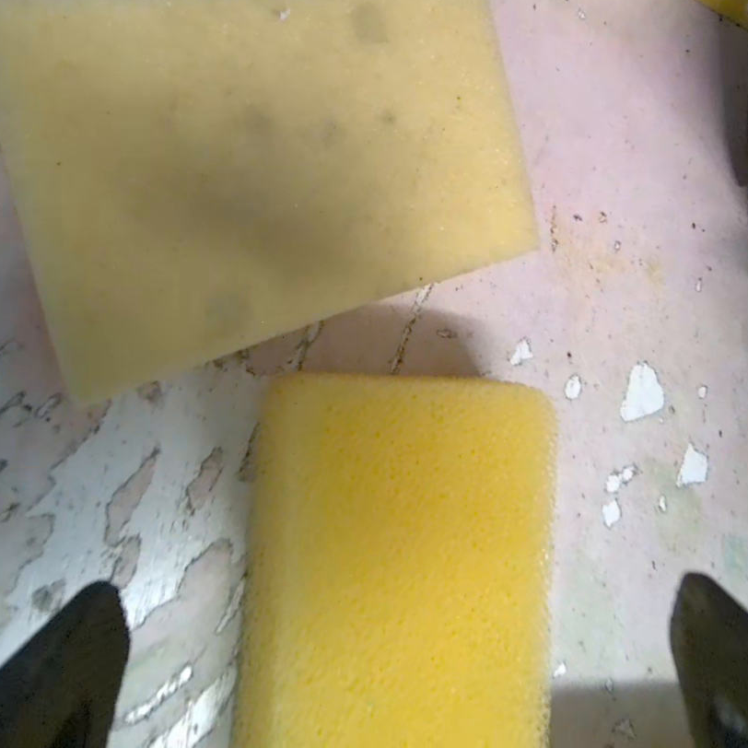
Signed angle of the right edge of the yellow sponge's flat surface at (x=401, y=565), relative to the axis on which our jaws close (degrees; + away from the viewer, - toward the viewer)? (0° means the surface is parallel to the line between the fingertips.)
27
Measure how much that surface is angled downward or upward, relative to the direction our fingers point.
32° up
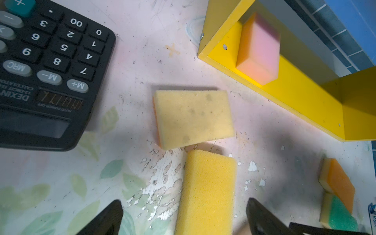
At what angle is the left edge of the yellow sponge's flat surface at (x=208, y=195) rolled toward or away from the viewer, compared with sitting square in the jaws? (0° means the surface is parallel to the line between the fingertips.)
22° toward
